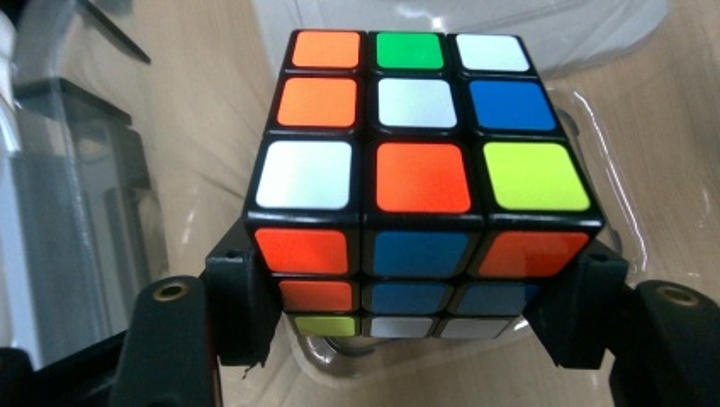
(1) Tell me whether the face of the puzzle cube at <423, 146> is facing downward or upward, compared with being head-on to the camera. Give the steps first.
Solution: Normal (right, down, forward): (0.01, -0.55, -0.83)
Result: Up
